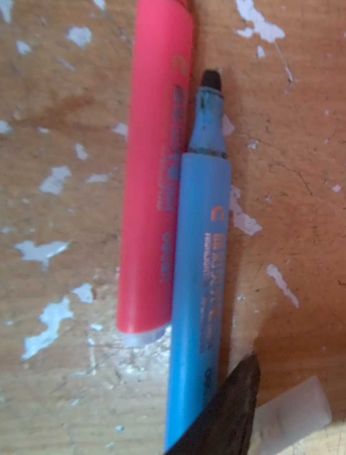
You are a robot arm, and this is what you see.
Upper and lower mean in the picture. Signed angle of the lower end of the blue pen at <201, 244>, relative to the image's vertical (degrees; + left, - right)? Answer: 3
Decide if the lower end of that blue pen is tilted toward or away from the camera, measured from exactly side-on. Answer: Away.
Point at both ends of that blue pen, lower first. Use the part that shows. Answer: <190, 443> and <211, 70>
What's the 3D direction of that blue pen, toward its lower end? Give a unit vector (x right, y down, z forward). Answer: [-0.04, 0.99, 0.10]
